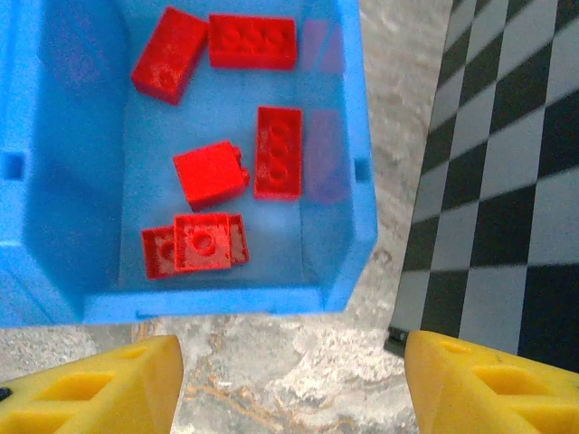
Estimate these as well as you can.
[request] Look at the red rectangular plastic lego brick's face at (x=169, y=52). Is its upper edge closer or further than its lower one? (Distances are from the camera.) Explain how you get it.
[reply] Normal (right, down, forward): x=0.15, y=-0.14, z=-0.98
Result: further
